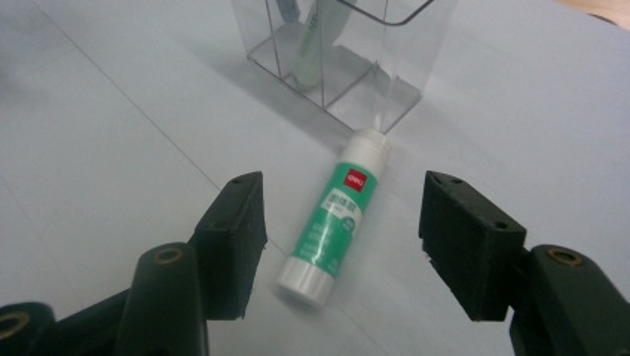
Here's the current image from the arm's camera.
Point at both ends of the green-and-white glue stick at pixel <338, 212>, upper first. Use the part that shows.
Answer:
<379, 129> and <295, 298>
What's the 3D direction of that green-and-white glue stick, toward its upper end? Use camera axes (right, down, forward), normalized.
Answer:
[0.45, -0.80, 0.40]
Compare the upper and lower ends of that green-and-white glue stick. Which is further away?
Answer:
Upper.
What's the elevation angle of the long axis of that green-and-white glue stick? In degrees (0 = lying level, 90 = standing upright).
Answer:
0 deg.
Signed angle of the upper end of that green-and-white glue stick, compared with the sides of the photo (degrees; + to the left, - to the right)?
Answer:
-26
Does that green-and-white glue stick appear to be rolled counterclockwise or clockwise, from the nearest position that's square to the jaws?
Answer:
CW.
